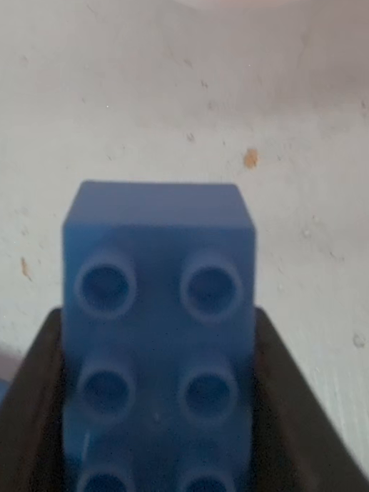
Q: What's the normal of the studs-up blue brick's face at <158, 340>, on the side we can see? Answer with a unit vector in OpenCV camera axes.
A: [0.02, 0.41, -0.91]
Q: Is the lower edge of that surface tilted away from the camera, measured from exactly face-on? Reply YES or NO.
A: YES
